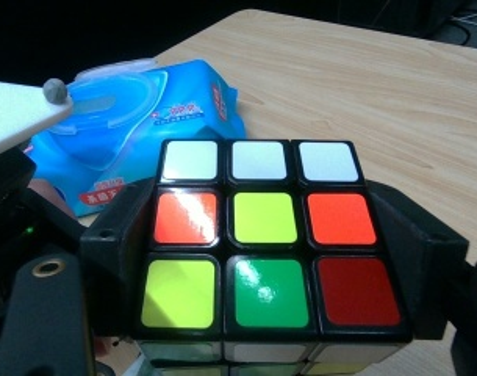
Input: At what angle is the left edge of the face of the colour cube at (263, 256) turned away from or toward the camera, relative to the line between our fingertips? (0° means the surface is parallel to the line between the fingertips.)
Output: away by 1 degree
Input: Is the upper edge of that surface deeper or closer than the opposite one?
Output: deeper
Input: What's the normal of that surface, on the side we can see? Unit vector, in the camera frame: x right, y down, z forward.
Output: x=0.03, y=-0.63, z=-0.78
